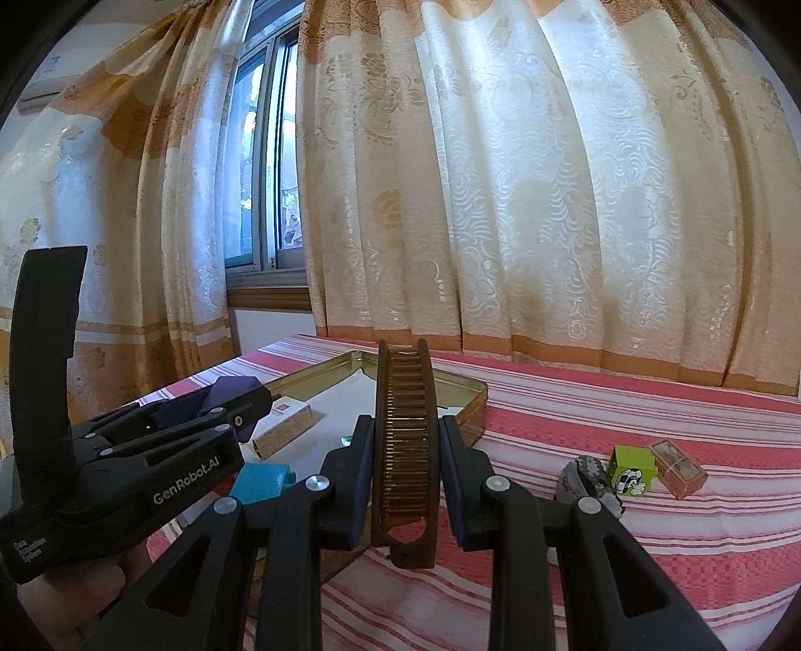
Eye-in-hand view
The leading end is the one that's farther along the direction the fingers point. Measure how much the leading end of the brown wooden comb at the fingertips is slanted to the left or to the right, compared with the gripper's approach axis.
0 deg
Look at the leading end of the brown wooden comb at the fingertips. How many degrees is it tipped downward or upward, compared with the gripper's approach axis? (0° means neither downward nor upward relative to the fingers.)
34 deg upward
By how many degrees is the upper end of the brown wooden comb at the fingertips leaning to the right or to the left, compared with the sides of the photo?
0 deg
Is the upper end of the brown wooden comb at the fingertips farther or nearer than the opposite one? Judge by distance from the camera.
farther
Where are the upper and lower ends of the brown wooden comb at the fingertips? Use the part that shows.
(x=406, y=339) and (x=406, y=568)
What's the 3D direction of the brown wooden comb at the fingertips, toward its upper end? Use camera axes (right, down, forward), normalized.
x=0.01, y=-0.71, z=0.71
